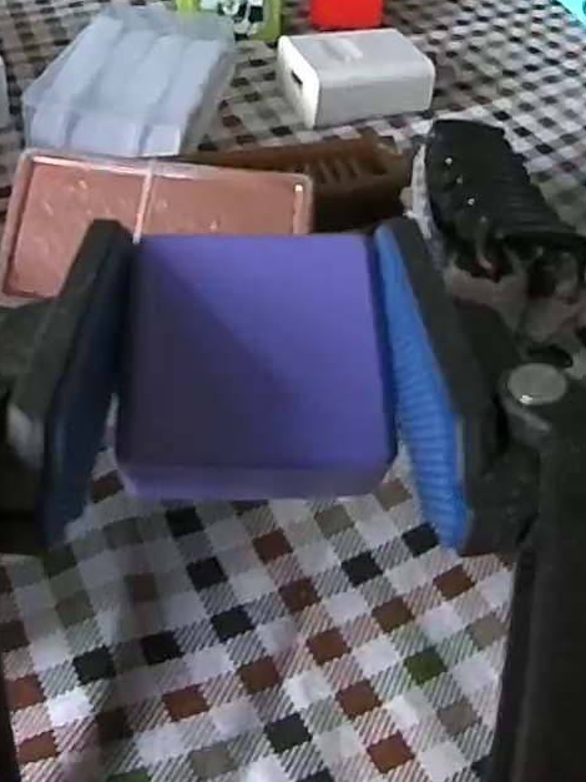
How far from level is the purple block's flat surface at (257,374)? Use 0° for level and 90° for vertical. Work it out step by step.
Normal (right, down, forward): [0.04, -0.27, -0.96]
Up: [0.07, -0.62, -0.78]
Result: 23 deg.
